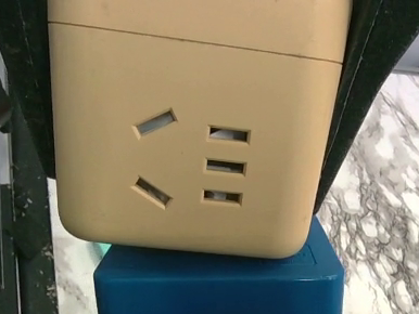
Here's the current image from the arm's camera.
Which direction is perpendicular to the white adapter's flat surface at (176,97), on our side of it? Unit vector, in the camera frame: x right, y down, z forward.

[-0.02, 0.20, -0.98]

